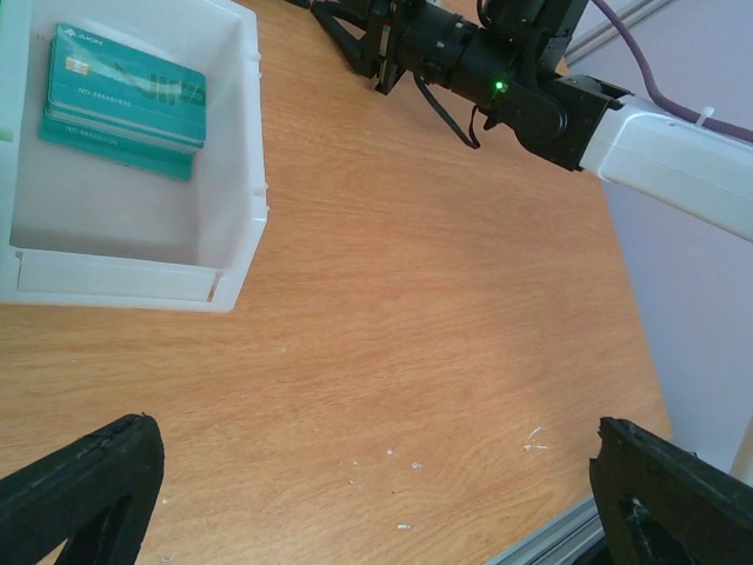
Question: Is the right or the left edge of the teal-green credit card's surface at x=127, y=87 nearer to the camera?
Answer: Left.

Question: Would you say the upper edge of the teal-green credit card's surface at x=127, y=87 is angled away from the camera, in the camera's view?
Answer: Yes.

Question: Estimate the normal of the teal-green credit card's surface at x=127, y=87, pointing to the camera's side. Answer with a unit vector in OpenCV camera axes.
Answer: [0.62, -0.22, -0.75]

